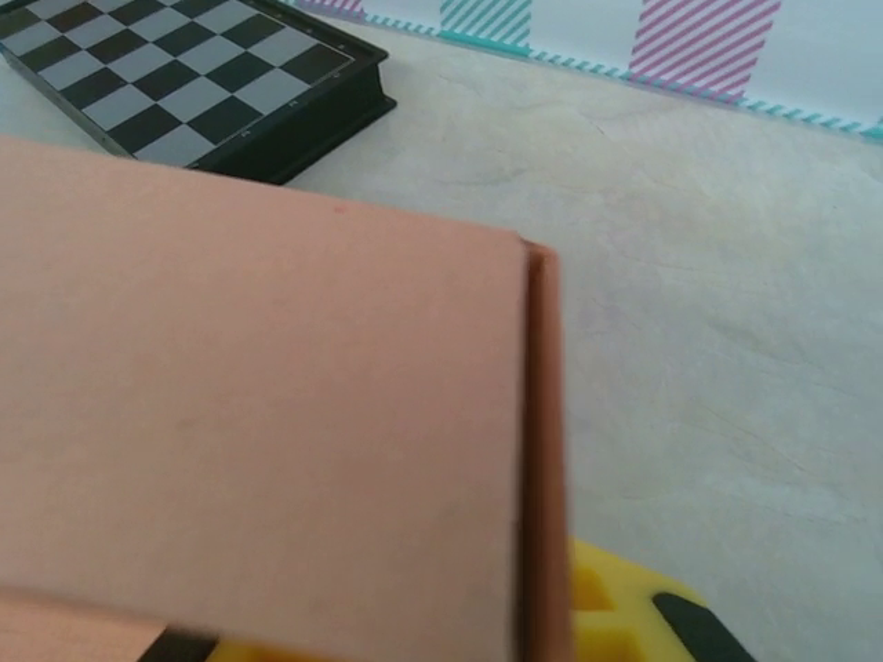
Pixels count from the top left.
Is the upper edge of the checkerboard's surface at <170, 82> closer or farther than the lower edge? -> Farther
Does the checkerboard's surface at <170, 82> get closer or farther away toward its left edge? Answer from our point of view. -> Farther away
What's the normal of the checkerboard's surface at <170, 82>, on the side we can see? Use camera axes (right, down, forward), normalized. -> [-0.09, -0.54, -0.83]
